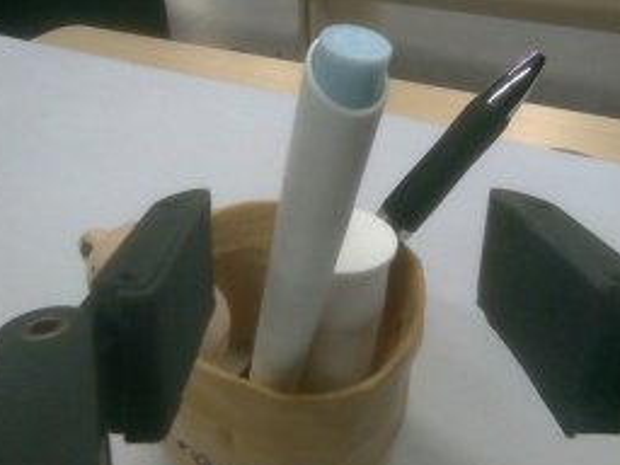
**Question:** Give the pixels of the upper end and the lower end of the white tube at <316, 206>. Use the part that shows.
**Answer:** <359, 27> and <271, 387>

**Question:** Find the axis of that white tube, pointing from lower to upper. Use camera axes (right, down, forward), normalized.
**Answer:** (0.17, -0.68, -0.71)

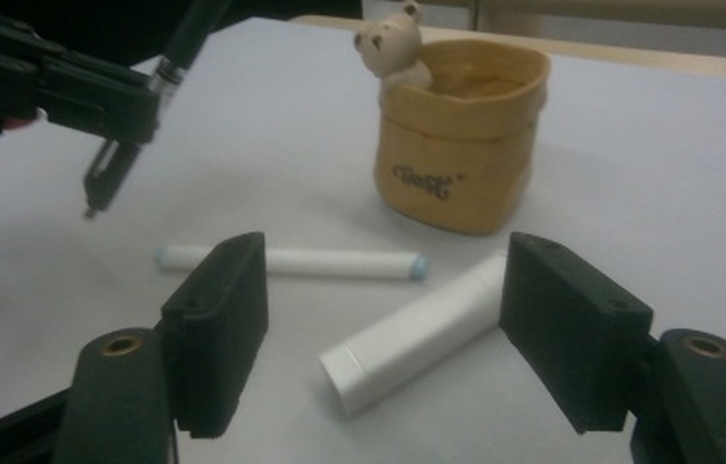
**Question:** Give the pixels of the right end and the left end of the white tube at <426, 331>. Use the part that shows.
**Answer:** <518, 269> and <335, 391>

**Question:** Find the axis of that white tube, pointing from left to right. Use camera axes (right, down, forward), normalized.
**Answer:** (0.84, -0.48, 0.27)

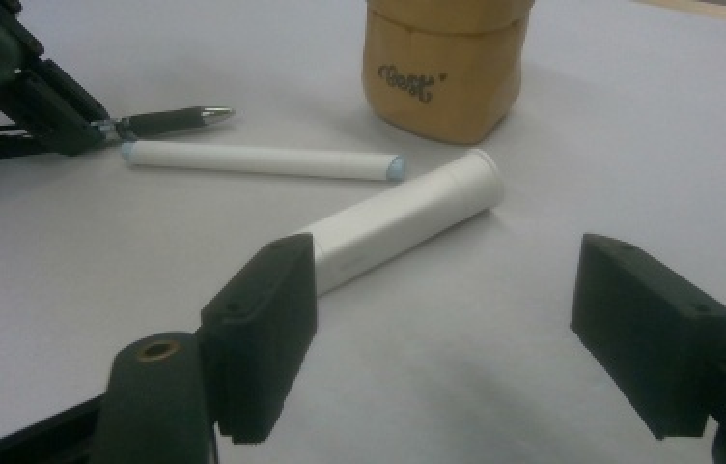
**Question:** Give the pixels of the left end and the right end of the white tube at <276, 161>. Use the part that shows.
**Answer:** <122, 152> and <404, 169>

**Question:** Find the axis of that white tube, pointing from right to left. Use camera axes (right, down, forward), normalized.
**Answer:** (-0.97, -0.08, 0.23)

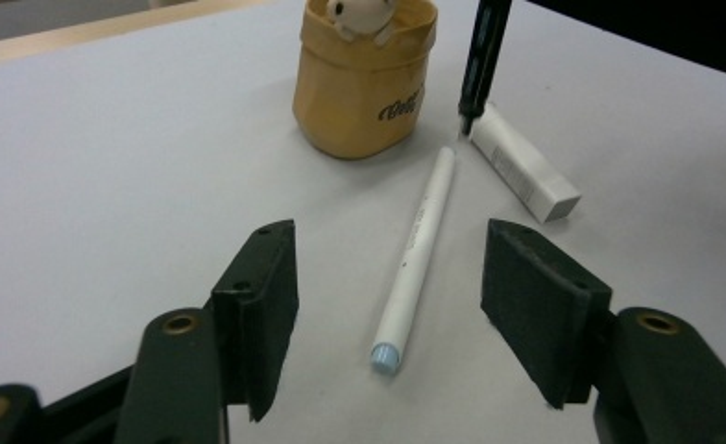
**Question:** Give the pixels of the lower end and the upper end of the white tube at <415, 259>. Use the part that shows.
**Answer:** <381, 373> and <448, 147>

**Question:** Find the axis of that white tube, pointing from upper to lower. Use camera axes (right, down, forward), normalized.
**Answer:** (-0.31, 0.69, -0.66)

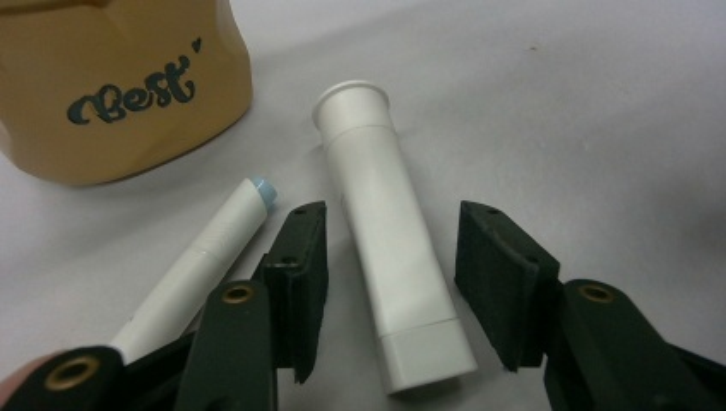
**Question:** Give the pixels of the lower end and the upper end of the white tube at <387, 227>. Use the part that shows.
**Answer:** <437, 380> and <340, 84>

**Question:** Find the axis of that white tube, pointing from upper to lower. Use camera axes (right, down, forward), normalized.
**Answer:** (0.26, 0.85, -0.45)

